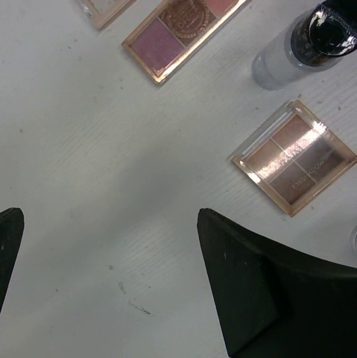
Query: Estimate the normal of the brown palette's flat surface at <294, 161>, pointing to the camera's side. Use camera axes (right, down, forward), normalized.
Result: x=0.01, y=0.12, z=-0.99
